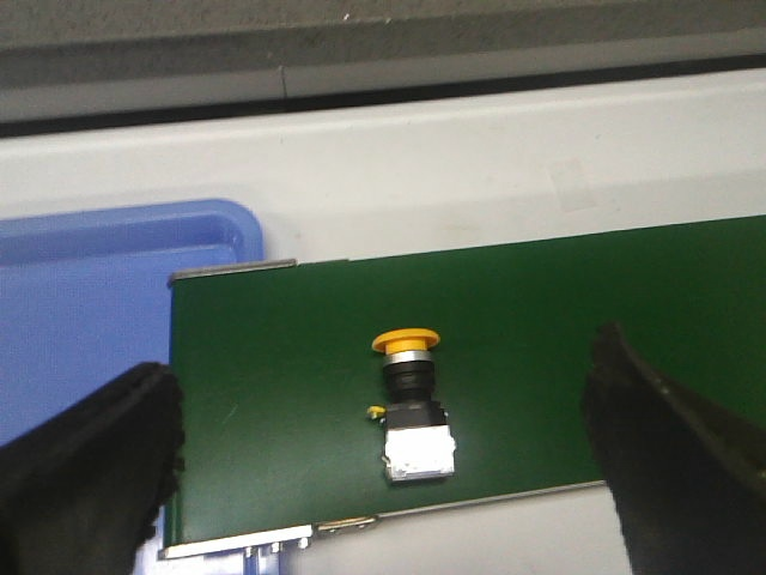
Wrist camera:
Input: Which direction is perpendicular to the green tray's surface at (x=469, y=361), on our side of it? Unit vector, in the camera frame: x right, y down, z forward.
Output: (0.03, -0.40, -0.92)
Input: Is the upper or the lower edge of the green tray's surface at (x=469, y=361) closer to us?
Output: Lower
